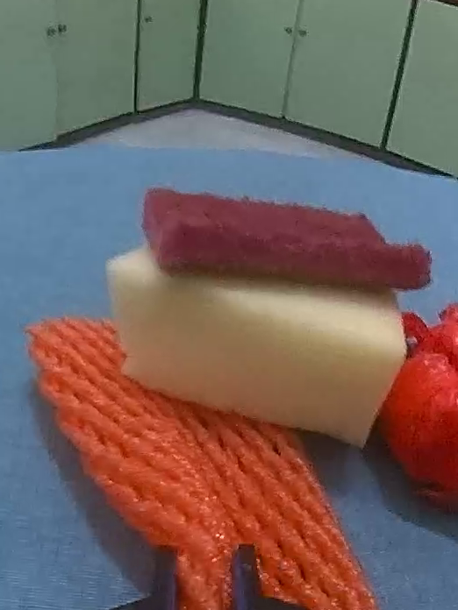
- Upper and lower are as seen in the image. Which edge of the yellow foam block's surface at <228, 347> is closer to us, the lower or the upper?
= Upper
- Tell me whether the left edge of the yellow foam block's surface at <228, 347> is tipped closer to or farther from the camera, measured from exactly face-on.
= Farther
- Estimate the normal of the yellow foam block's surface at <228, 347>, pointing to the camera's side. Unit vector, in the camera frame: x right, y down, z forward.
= x=-0.15, y=0.30, z=-0.94
